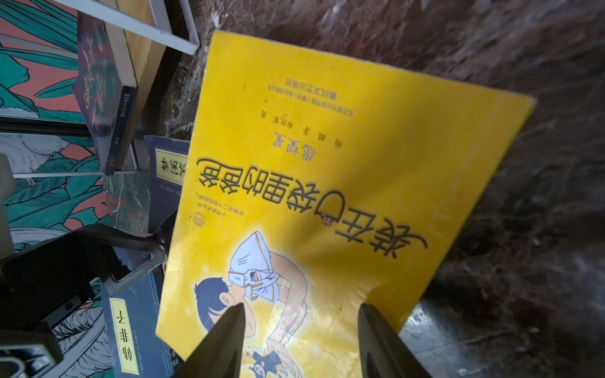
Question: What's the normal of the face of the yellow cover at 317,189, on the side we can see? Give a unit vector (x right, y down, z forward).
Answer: [-0.43, 0.11, -0.90]

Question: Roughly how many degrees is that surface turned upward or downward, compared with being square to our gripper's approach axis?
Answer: Up by 18 degrees

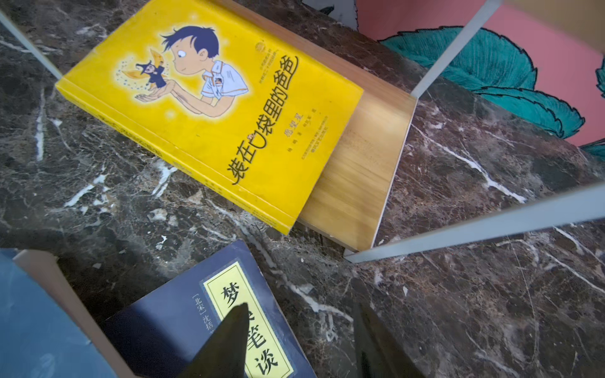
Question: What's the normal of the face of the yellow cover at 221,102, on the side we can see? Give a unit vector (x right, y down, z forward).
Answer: [0.14, -0.31, -0.94]

